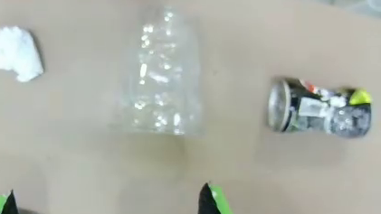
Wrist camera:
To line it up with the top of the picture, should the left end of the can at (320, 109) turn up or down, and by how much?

Turn it down by 8°

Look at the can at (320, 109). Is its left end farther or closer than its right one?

Closer

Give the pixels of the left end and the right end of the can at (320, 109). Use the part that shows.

(268, 102) and (371, 117)

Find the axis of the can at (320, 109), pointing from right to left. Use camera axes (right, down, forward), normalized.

(-0.99, -0.11, -0.13)

